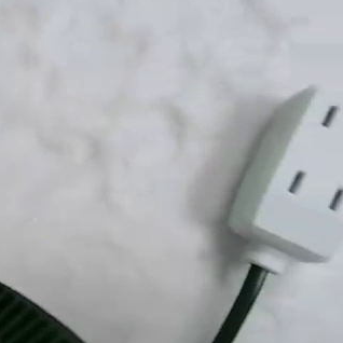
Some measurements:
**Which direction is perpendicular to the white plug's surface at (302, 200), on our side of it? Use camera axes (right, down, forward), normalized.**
x=0.13, y=-0.03, z=-0.99

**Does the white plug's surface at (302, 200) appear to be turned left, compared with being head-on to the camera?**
No

